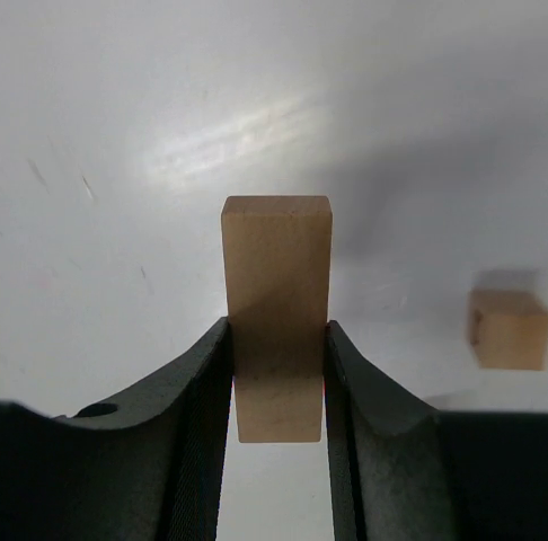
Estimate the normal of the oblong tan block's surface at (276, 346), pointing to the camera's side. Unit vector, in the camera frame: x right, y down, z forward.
(-0.02, 0.43, -0.90)
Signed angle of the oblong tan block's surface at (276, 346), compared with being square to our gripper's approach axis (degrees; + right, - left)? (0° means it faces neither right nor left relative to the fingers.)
2
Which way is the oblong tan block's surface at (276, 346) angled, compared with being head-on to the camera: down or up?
down
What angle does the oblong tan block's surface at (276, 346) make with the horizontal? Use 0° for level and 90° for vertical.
9°
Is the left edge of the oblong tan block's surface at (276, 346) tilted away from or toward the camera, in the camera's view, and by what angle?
away from the camera by 1°
